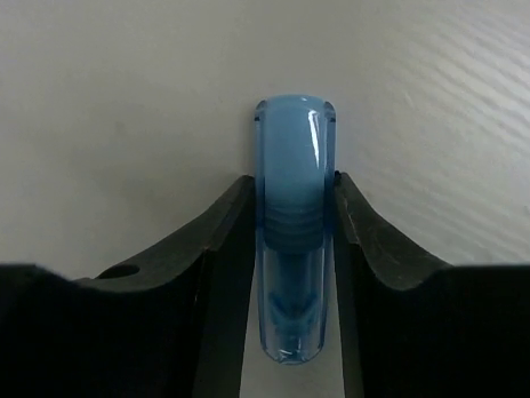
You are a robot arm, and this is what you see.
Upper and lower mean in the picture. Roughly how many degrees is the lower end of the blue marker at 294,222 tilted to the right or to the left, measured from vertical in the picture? To the right by 1°
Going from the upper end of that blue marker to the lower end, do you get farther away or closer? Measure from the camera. Farther away
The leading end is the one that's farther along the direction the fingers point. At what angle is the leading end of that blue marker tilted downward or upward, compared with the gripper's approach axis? Upward by 45°
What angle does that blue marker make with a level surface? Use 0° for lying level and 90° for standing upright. 6°
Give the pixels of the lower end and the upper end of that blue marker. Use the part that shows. 296,363 and 292,95
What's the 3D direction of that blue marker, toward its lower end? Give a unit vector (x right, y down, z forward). [0.03, 0.97, 0.24]
